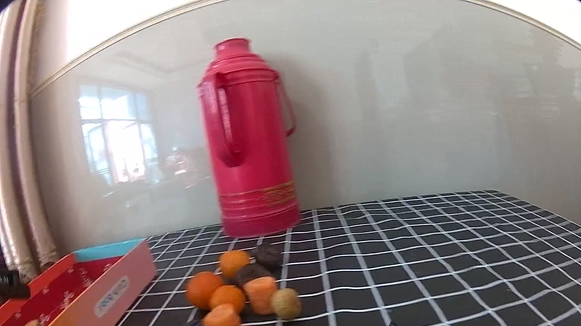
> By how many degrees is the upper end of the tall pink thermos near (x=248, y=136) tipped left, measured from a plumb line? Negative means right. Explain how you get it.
Ends: upper (x=237, y=37); lower (x=262, y=236)
Axis, lower to upper (right, down, forward): (-0.11, -0.99, -0.09)
Up: (-0.15, -0.99, -0.08)
Result: -2
